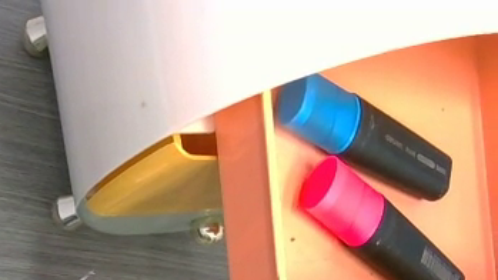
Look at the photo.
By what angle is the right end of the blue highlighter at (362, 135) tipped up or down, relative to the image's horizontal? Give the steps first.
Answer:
Ends: right (451, 185); left (280, 89)
Result: 29° down
